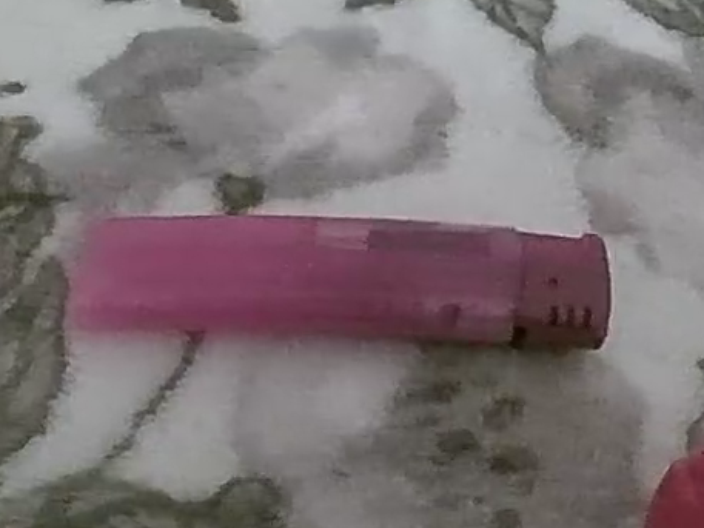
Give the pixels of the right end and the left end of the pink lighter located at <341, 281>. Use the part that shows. <613, 300> and <69, 283>
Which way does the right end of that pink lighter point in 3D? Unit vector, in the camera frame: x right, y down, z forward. (1.00, 0.04, -0.01)
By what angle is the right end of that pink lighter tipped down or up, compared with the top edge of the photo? down by 2°
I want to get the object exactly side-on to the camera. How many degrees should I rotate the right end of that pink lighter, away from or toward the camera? turn it away from the camera by 1°
